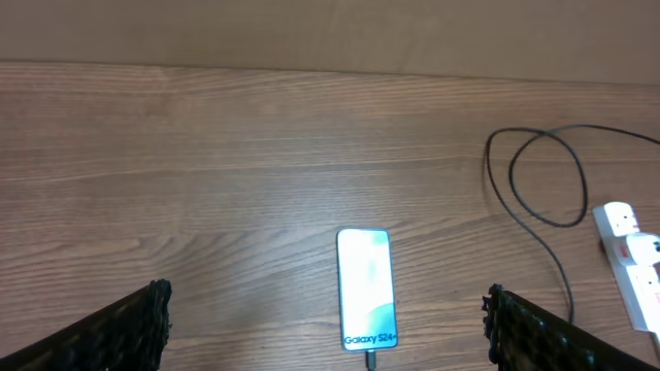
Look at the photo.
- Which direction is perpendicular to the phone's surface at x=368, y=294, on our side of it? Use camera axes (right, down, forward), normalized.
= (0.20, -0.28, -0.94)
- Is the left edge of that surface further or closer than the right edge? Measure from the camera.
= Closer
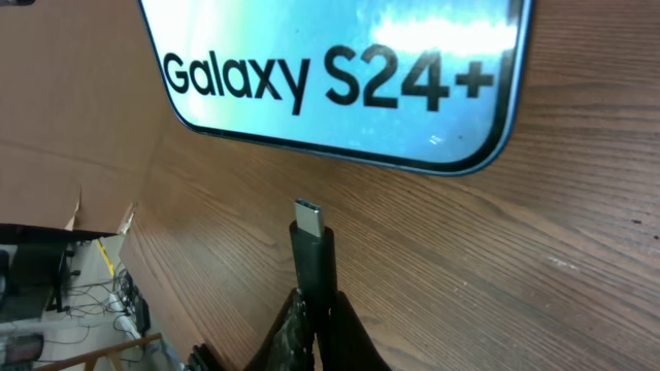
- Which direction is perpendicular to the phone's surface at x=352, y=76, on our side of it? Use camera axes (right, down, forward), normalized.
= (-0.54, 0.41, -0.74)
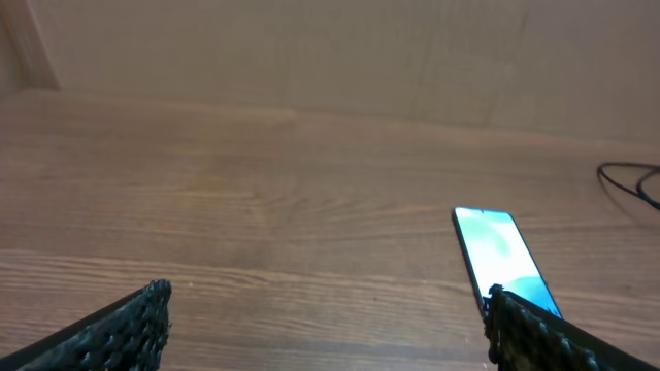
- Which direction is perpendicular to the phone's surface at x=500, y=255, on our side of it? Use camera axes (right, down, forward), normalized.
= (0.06, -0.79, -0.61)
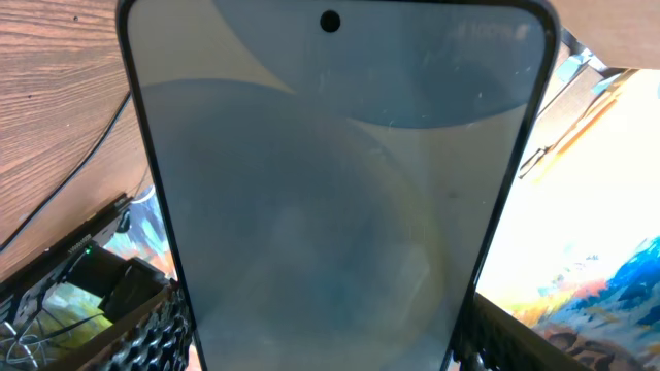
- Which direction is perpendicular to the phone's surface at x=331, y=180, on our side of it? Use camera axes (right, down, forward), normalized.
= (-0.04, 0.43, -0.90)
